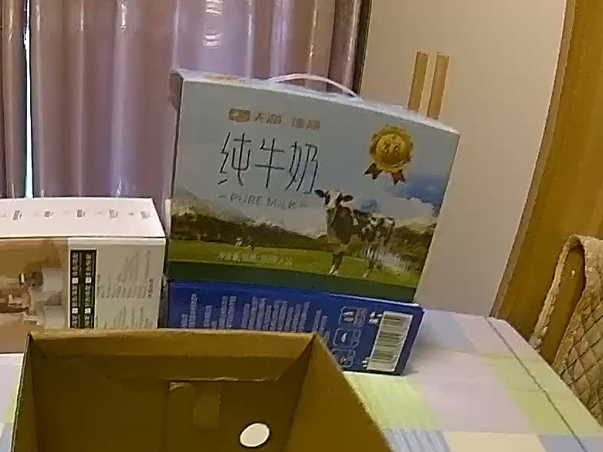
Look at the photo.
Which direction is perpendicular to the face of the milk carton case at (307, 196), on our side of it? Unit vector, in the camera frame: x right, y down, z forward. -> (0.26, 0.33, -0.91)
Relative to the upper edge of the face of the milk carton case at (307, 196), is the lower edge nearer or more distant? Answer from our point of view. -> more distant
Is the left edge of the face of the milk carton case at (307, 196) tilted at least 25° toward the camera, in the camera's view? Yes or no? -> no
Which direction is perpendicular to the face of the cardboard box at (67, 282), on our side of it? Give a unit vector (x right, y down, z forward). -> (0.32, 0.32, -0.89)
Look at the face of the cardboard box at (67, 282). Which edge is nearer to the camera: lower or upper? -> upper
